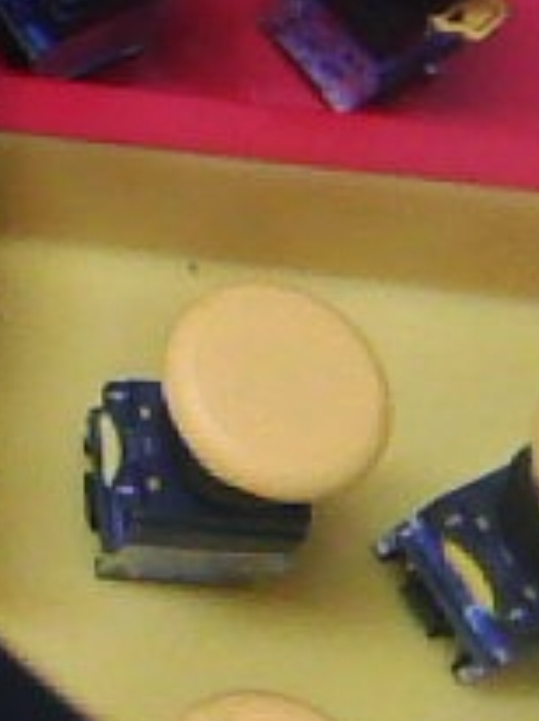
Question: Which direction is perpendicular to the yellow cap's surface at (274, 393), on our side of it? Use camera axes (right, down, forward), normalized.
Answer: (0.30, -0.34, -0.89)

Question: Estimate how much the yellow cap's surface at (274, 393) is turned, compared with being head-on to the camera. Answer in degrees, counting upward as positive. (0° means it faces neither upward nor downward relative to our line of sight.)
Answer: 20

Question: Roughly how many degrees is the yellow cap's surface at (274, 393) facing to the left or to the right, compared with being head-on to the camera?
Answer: to the right by 19°

